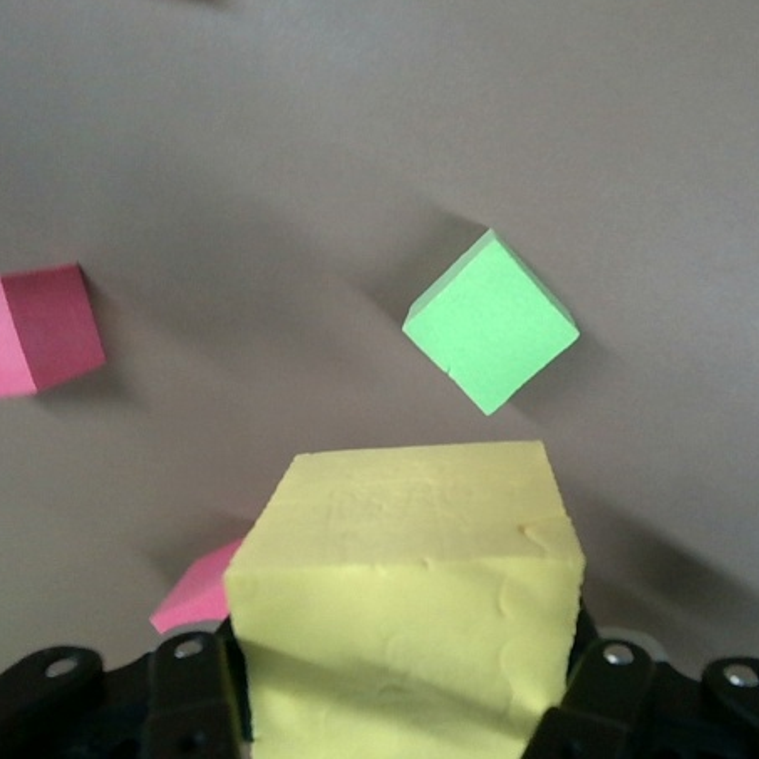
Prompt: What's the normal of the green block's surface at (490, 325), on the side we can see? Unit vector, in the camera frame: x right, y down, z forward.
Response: (-0.18, 0.27, -0.95)

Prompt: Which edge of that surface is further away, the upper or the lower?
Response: Lower

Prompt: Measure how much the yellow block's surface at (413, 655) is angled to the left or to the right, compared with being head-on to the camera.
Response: Left by 5°

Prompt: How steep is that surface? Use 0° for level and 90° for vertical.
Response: 4°

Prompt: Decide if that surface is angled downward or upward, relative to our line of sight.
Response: Down

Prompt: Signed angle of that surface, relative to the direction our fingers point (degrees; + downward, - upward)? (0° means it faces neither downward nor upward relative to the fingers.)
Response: 9

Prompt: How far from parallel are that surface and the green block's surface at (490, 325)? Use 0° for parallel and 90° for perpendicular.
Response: 3°

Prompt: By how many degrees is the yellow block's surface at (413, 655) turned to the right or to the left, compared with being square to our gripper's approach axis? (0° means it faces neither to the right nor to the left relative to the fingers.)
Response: 0°

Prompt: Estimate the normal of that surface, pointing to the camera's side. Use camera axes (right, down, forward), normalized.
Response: (-0.12, 0.26, -0.96)

